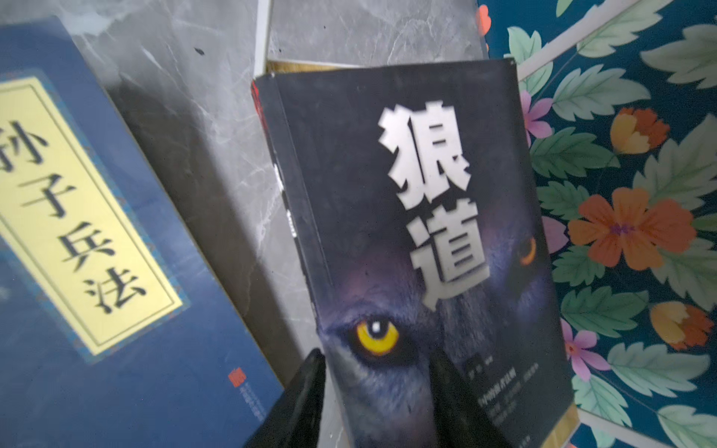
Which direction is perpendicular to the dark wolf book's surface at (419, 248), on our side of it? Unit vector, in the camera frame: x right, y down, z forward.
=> (0.36, -0.04, -0.93)
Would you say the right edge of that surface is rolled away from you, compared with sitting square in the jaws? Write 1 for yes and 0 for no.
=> 1
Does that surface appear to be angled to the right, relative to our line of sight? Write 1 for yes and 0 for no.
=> 1
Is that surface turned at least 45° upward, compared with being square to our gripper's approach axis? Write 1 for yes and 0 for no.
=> 0
